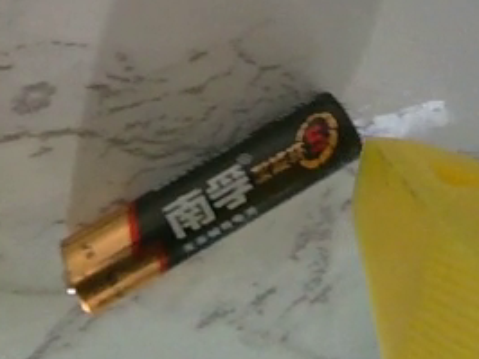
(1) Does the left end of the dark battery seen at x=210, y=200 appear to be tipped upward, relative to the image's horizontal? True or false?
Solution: false
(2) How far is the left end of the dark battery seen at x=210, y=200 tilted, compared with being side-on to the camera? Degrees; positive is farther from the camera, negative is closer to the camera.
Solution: 3
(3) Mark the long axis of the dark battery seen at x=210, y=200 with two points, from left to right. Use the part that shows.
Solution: x=65, y=286 and x=350, y=117
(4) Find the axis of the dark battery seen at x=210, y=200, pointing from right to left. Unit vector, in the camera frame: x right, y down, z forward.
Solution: x=-0.86, y=0.50, z=0.00
